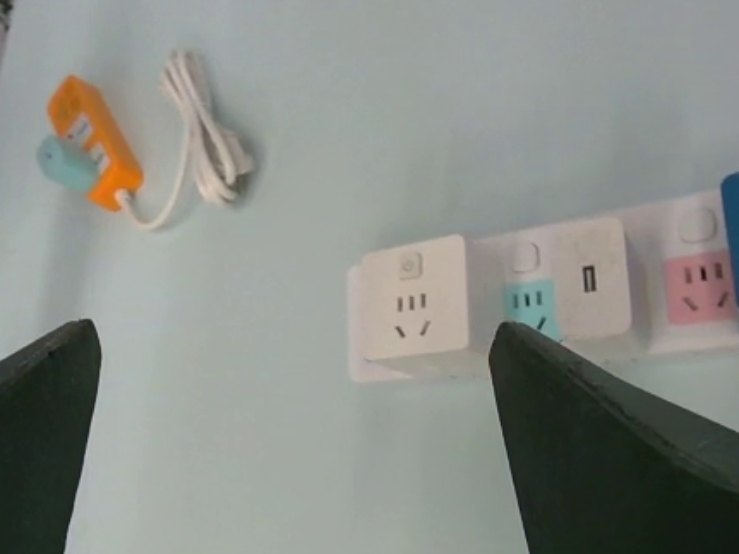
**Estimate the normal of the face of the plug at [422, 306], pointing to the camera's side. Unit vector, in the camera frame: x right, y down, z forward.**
(-0.52, -0.32, -0.79)

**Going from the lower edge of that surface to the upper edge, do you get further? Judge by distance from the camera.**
yes

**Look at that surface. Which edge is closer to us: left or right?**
the right edge

